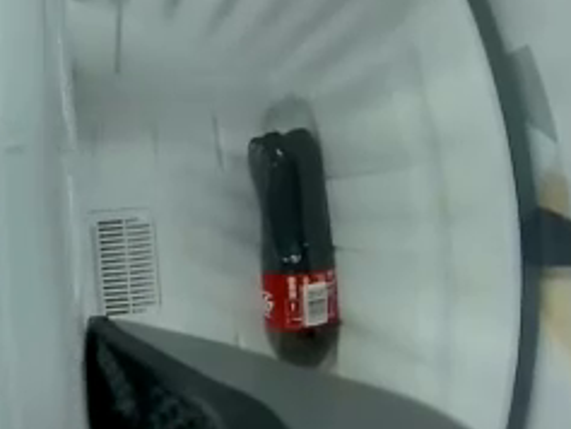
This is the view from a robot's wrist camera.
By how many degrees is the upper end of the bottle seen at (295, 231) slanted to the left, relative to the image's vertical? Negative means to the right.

6

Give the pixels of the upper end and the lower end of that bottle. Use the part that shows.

(281, 129) and (302, 338)

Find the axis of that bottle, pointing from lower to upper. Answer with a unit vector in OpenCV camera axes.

(-0.11, -0.99, 0.02)

